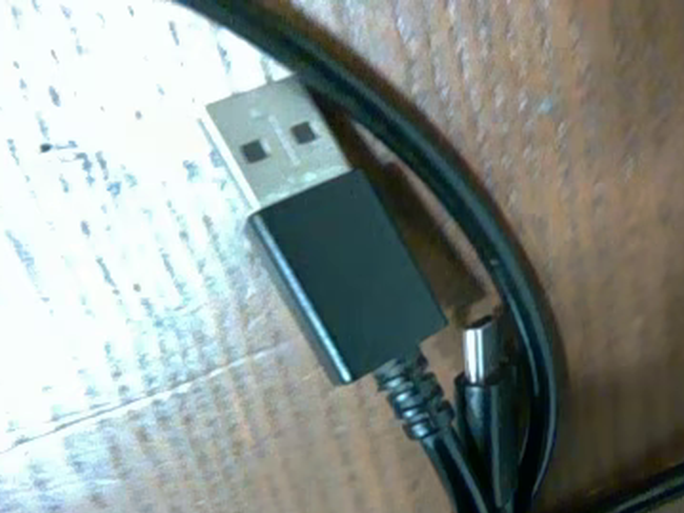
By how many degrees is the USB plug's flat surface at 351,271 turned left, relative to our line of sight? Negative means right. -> -7
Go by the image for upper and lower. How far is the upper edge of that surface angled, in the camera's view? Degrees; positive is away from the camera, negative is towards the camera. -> 5
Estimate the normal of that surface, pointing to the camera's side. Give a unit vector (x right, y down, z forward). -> x=0.11, y=-0.11, z=-0.99
